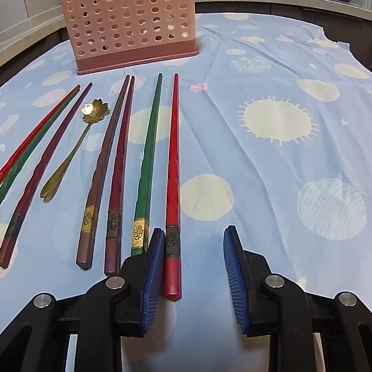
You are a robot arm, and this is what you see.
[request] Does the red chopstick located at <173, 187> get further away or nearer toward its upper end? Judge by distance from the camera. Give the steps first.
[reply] Ends: upper <176, 73>; lower <173, 300>
Axis, lower to upper (right, down, forward): (-0.02, -0.75, 0.66)
Result: further away
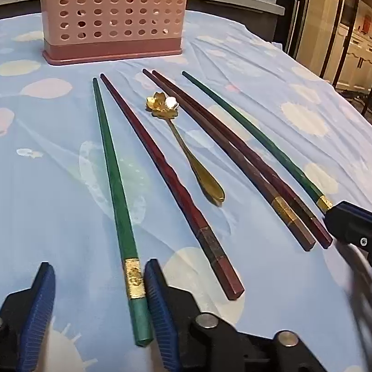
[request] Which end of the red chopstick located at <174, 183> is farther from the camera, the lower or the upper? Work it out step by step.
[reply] Ends: lower <237, 298>; upper <101, 74>
Axis, upper to lower (right, down, forward): (0.45, 0.69, -0.57)
Result: the upper end
